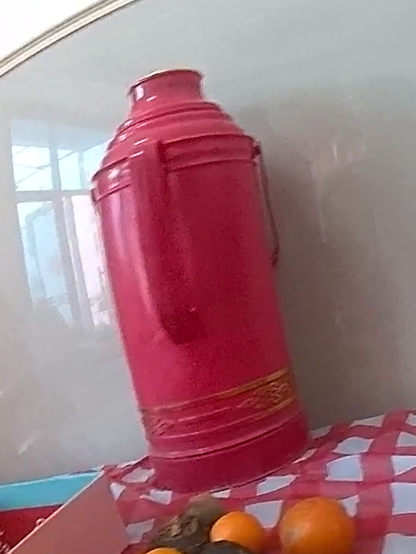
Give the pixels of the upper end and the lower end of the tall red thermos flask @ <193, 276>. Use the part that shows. <174, 69> and <235, 484>
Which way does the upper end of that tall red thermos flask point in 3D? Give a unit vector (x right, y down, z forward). (-0.18, -0.98, -0.02)
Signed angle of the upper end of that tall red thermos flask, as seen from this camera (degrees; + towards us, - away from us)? 1
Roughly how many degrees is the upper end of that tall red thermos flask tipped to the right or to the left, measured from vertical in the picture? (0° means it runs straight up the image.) 8° to the left
